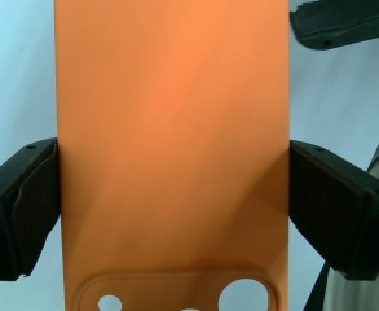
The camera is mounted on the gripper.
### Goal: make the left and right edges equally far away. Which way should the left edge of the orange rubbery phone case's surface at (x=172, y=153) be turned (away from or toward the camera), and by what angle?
Turn it away from the camera by 5 deg

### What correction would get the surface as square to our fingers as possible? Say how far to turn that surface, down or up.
Turn it down by 14 deg

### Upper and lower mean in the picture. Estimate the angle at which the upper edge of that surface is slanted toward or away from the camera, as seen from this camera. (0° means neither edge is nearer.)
Toward by 3 deg

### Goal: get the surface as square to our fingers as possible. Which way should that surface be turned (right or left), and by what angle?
Turn it left by 2 deg

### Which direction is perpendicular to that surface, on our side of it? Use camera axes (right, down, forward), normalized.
[0.15, 0.05, -0.99]

